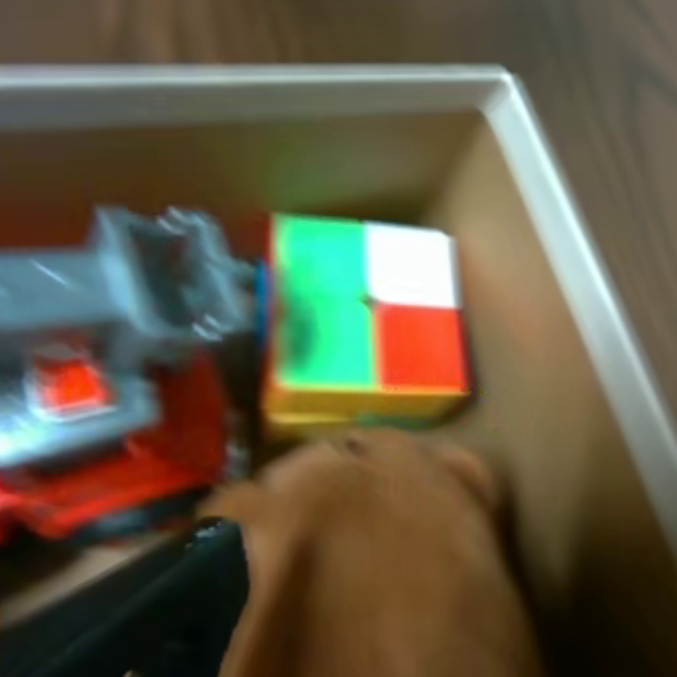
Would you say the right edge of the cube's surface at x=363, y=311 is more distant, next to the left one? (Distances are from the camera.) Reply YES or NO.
YES
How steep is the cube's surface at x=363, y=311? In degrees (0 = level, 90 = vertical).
1 degree
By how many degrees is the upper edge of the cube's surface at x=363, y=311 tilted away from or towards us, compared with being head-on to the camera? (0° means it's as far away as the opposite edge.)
away from us by 25 degrees
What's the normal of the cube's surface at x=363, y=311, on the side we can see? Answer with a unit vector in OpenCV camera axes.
x=0.20, y=-0.37, z=-0.91
